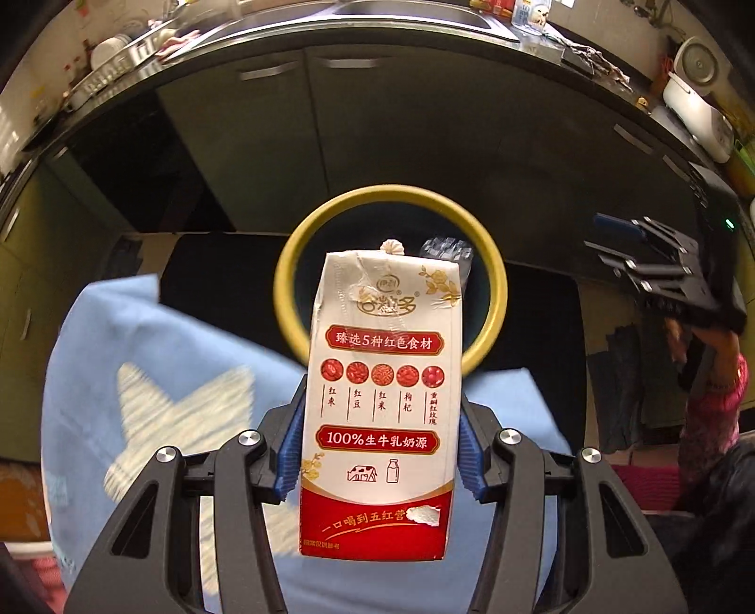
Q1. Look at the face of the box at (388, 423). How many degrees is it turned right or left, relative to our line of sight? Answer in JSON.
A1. {"direction": "right", "degrees": 4}

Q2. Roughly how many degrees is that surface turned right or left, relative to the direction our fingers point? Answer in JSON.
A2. {"direction": "none", "degrees": 0}

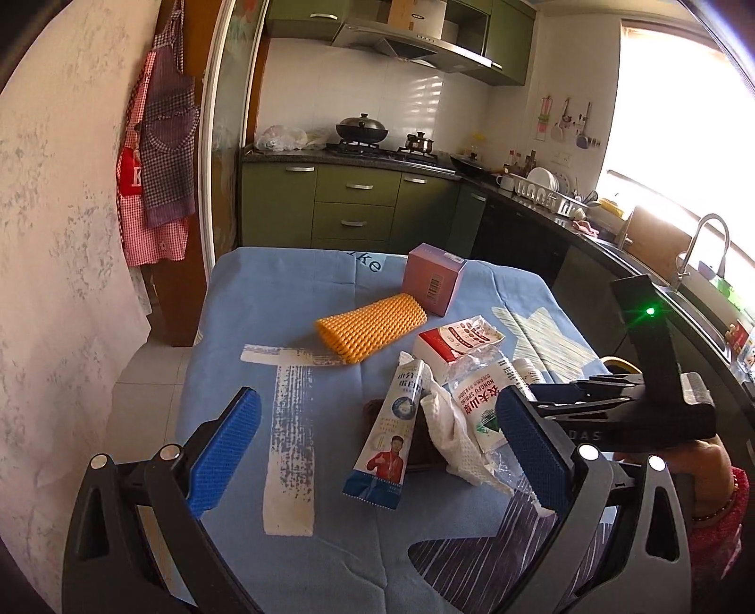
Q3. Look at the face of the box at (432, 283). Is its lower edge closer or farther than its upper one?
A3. Farther

